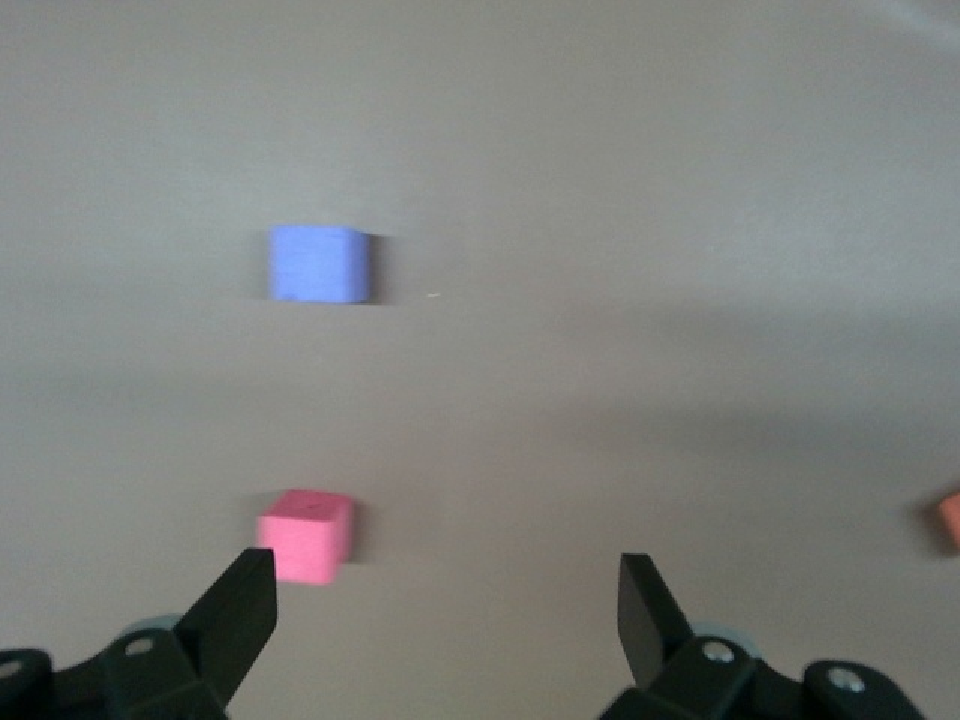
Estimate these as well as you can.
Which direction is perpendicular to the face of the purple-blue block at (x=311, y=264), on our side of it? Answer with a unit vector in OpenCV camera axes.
(-0.03, 0.16, -0.99)
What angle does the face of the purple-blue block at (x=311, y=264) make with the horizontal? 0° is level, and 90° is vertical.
1°
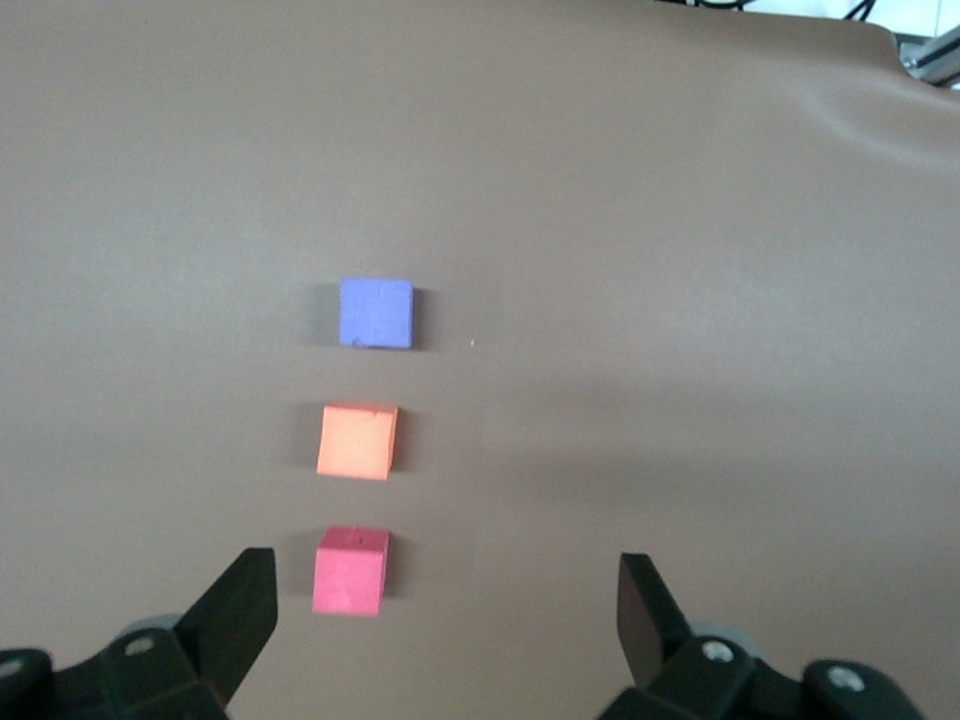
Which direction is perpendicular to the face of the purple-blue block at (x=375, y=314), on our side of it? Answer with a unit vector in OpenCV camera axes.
(0.10, 0.05, -0.99)
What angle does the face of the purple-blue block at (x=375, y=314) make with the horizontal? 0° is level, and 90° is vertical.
1°
